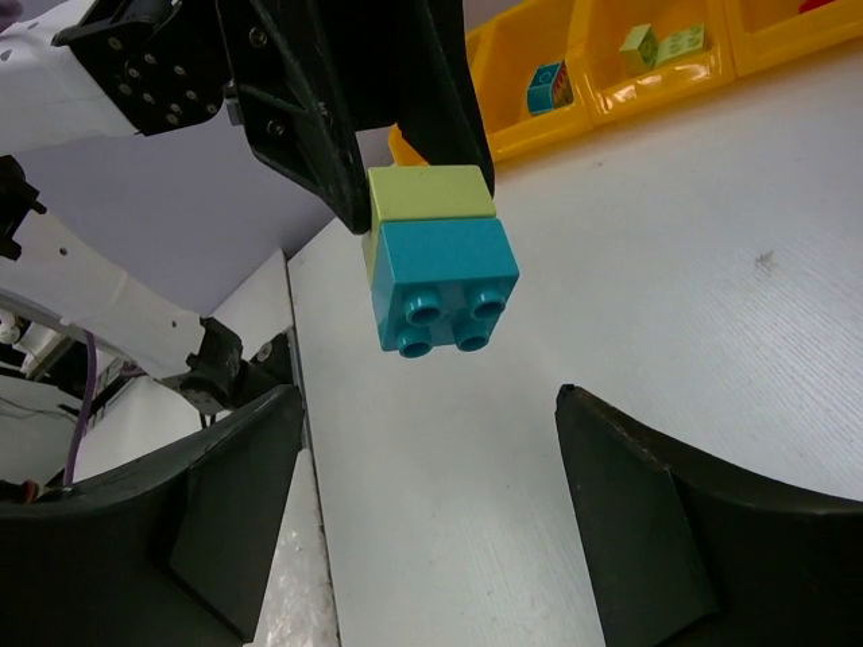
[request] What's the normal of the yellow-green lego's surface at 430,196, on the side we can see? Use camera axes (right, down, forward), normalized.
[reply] [0.17, -0.53, -0.83]
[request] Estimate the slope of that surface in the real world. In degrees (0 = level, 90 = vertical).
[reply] 47°
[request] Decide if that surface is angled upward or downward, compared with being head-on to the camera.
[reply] Up
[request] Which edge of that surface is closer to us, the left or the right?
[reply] Left
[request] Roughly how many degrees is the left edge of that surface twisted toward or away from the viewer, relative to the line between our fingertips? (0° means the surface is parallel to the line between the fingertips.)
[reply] Toward by 11°
